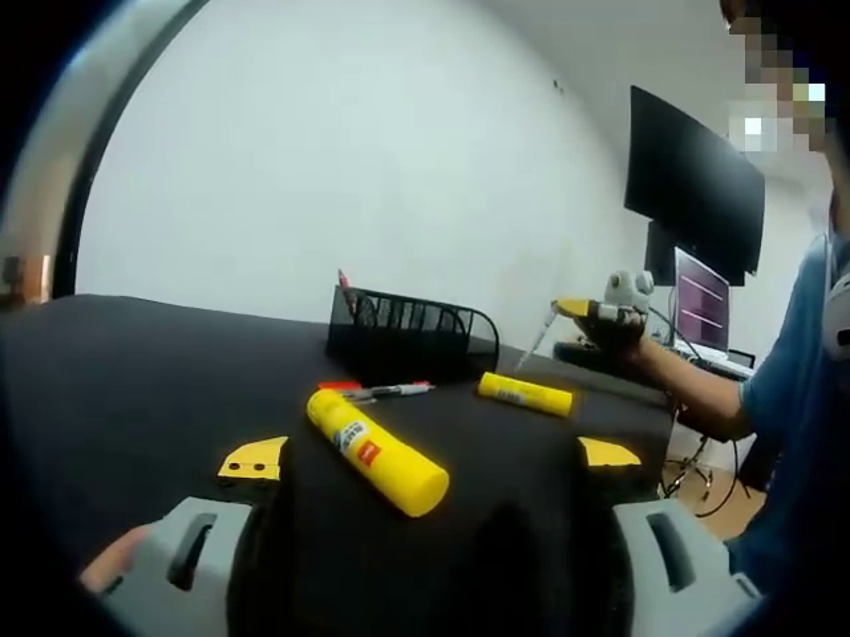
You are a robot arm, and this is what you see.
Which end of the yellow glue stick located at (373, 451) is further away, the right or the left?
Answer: left
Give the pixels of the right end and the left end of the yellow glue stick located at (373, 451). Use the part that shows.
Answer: (437, 504) and (315, 393)
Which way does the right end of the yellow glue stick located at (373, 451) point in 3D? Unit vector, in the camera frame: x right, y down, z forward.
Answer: x=0.68, y=0.19, z=-0.71
